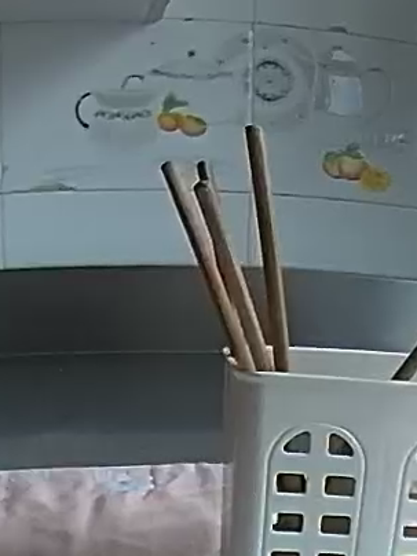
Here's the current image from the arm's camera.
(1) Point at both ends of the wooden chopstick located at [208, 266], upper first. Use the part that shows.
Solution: [167, 161] and [247, 372]
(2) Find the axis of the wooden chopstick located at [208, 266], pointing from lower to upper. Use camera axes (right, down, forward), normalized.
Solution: (-0.33, -0.94, 0.11)
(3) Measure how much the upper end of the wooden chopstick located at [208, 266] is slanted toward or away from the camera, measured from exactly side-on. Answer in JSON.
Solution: {"direction": "away", "degrees": 7}
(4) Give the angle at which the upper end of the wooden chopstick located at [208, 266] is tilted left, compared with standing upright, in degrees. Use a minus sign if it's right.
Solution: 22
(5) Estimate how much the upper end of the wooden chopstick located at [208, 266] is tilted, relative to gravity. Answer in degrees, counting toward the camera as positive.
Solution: -14
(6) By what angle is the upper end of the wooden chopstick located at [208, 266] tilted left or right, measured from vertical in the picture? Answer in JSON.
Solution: {"direction": "left", "degrees": 21}
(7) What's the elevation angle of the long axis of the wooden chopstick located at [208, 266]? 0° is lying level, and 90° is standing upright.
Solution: 65°
